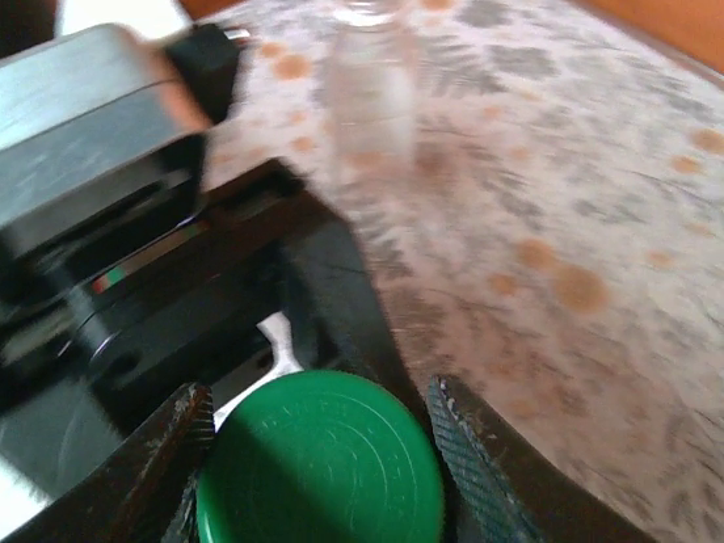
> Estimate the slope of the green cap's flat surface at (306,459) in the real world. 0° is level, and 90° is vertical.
12 degrees
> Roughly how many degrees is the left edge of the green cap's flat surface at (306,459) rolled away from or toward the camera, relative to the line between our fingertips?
2 degrees toward
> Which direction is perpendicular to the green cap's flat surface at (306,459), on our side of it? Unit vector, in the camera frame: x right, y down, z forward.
(0.12, -0.35, -0.93)
